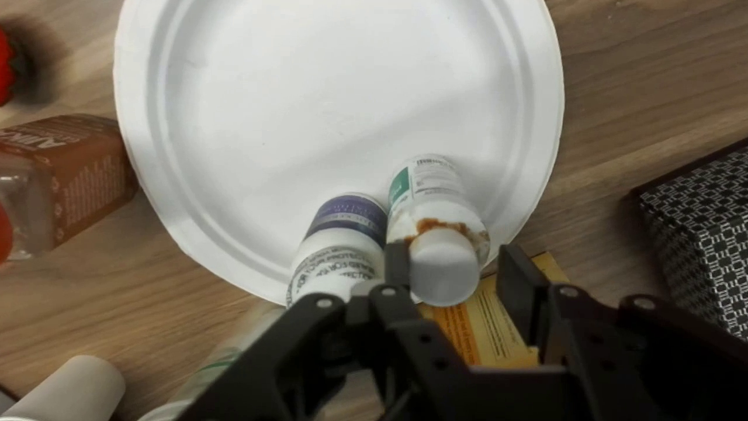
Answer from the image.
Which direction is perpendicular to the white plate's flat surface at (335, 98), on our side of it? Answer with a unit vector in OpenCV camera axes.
x=-0.04, y=0.38, z=-0.92

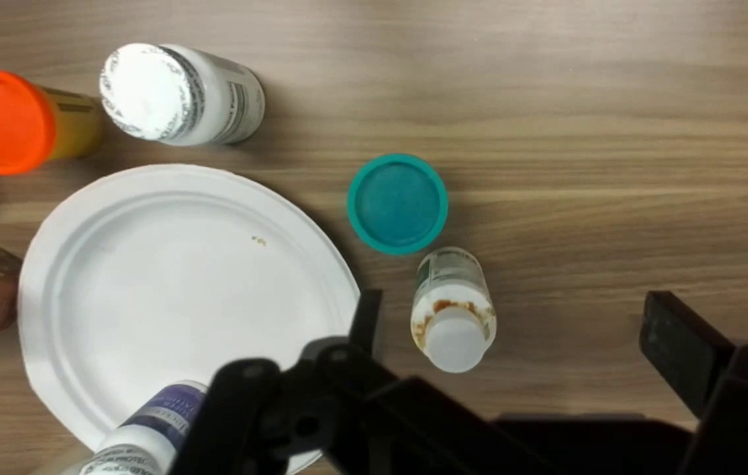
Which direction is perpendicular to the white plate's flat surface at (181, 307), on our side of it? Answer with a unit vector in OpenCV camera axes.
x=-0.11, y=0.24, z=-0.96

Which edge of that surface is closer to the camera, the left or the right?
right

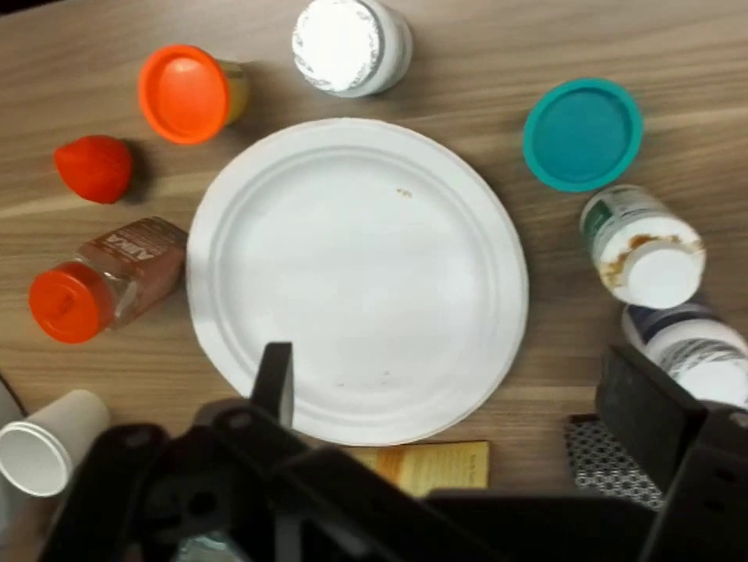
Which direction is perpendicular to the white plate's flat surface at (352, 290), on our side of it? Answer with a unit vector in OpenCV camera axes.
x=-0.19, y=0.34, z=-0.92

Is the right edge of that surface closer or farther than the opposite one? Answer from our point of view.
closer

